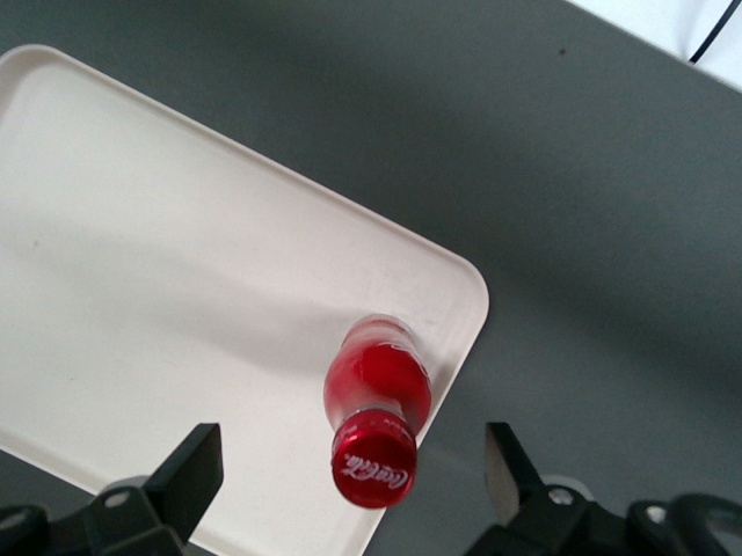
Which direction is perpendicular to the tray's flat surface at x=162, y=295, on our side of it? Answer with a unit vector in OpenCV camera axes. x=0.01, y=0.03, z=-1.00
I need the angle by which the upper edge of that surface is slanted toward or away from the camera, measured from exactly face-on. 4 deg toward the camera.
